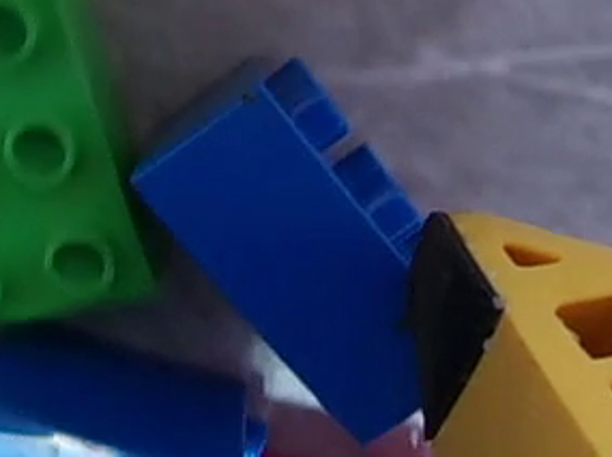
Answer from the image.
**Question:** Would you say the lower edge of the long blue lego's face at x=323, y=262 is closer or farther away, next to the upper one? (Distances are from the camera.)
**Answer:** farther away

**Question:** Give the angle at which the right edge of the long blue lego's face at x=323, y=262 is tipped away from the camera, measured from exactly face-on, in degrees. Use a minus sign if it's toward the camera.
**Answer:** 2

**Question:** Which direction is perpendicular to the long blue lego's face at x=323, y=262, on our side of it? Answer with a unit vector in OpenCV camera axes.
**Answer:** (0.02, 0.30, -0.95)

